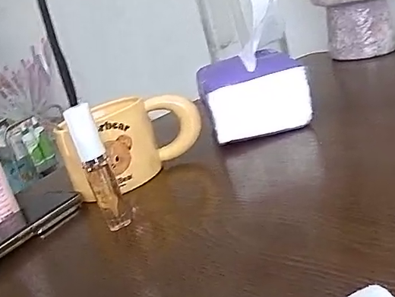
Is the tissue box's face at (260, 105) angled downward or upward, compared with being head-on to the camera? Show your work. Normal (right, down, forward): [0.06, 0.29, -0.95]
Result: downward
